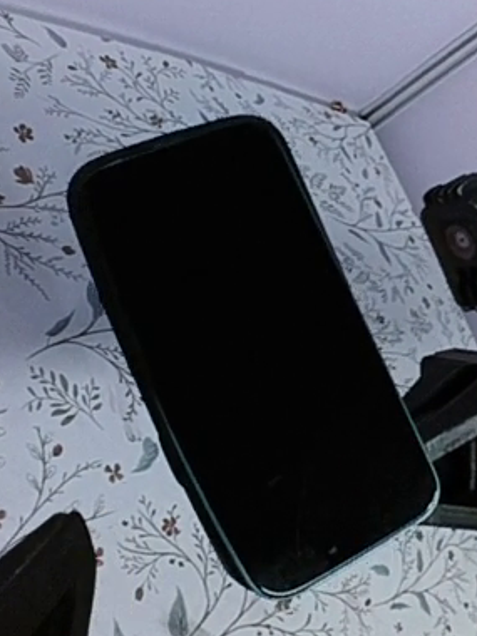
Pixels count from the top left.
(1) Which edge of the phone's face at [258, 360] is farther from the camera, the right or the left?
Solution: Right.
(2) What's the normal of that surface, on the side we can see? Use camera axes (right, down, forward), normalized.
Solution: [0.24, -0.09, -0.97]
